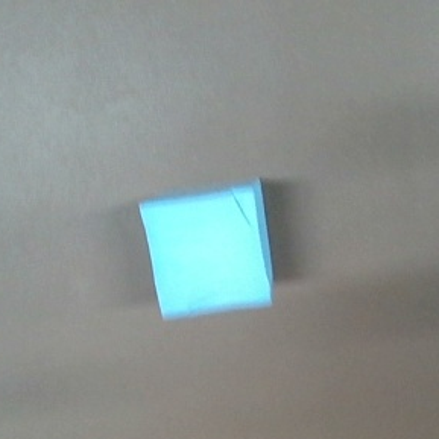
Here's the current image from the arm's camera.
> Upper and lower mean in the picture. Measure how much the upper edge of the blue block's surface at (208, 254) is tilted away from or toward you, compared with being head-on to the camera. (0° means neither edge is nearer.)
10 degrees toward me
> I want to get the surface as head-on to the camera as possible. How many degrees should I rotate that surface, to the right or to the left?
turn it 5 degrees to the right
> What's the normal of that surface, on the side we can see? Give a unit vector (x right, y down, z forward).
(-0.08, 0.11, -0.99)
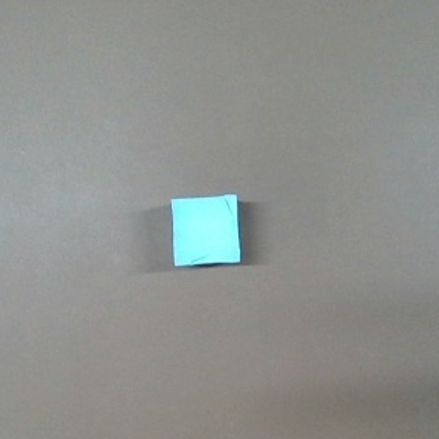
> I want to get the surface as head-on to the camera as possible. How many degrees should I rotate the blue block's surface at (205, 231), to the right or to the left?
turn it 1 degree to the left
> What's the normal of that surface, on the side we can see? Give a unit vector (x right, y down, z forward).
(0.04, -0.07, -1.00)
